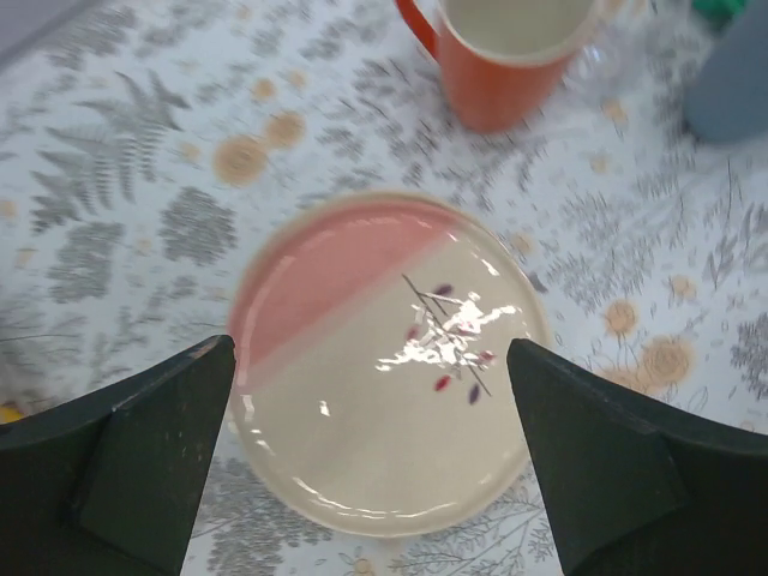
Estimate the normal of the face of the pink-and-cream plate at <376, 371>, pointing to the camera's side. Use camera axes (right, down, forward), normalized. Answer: x=-0.10, y=-0.24, z=-0.97
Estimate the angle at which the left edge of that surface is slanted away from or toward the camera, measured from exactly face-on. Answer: 7 degrees away
